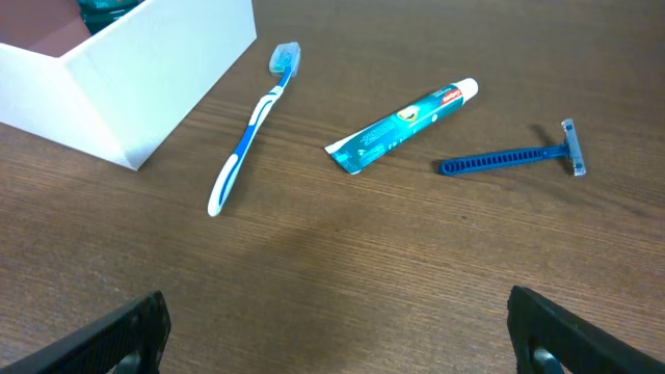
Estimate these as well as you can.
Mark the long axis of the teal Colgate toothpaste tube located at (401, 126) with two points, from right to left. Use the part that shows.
(476, 82) and (334, 166)
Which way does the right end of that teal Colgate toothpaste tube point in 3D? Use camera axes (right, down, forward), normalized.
[0.82, -0.51, 0.25]
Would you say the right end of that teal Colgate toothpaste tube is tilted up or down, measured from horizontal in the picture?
up
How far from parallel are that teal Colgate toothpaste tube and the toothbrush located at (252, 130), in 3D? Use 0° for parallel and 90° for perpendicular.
44°
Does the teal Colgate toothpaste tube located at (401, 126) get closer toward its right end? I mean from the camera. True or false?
false
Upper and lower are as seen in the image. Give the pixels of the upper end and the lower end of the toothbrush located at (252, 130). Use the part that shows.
(297, 44) and (207, 215)
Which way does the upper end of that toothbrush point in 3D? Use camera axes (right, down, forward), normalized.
[0.22, -0.78, 0.59]
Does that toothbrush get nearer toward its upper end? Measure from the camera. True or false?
false
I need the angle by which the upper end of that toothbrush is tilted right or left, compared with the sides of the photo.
28° right
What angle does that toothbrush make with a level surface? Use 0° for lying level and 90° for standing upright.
1°
